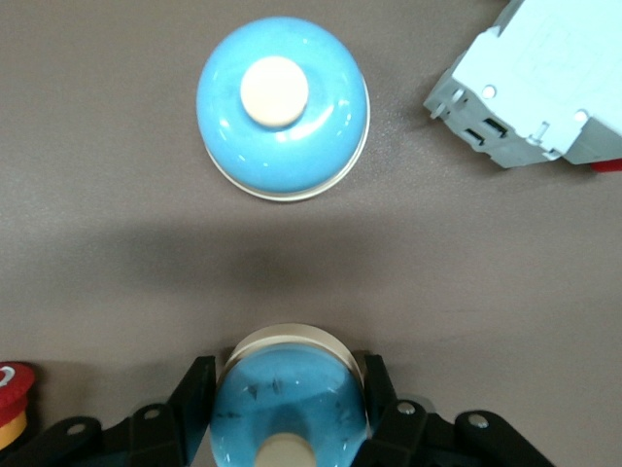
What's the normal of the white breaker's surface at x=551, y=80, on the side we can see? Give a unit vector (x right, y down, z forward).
[-0.04, 0.08, -1.00]
